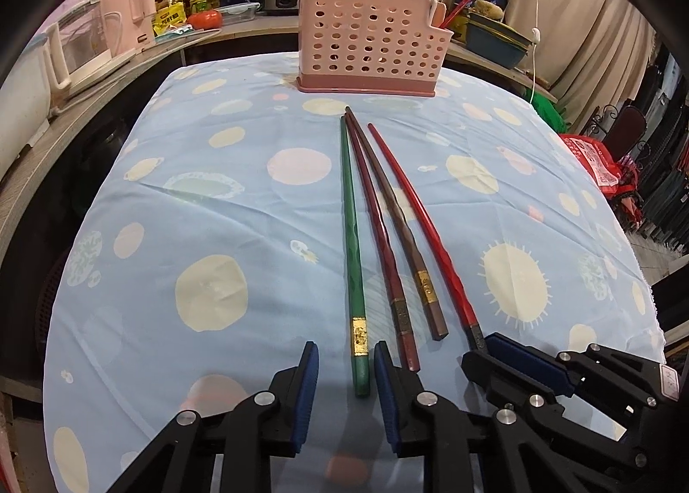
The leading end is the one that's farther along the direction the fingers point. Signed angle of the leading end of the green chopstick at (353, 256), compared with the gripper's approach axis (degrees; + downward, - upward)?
-47

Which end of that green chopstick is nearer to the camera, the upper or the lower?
Lower.

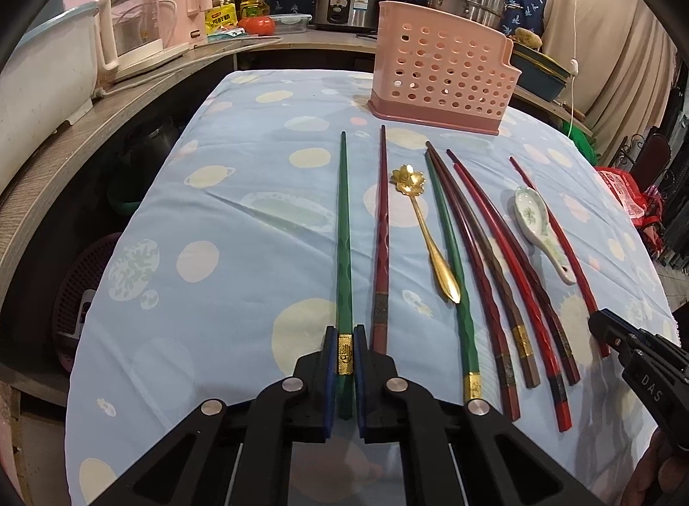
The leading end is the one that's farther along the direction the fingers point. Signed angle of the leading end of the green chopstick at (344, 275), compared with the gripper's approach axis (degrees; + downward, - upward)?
-40

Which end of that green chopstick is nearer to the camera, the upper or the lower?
Lower.

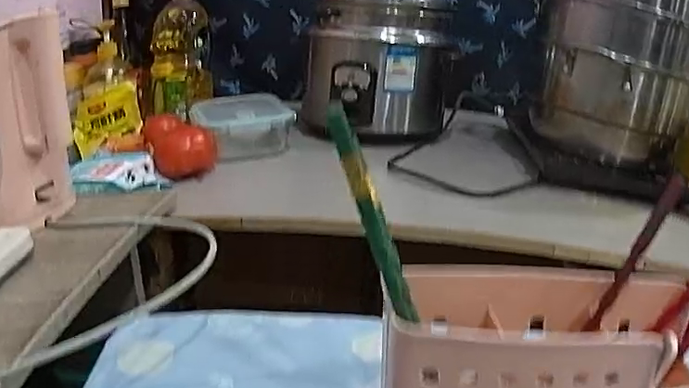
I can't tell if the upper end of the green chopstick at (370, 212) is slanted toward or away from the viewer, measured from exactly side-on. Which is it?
Toward.

